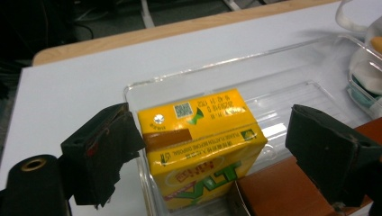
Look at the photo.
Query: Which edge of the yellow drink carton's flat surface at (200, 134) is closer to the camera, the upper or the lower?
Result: lower
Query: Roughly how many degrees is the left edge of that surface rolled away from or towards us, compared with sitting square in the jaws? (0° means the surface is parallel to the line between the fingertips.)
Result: 0°
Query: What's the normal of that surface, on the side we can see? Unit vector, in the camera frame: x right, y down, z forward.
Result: (0.00, -0.59, -0.81)
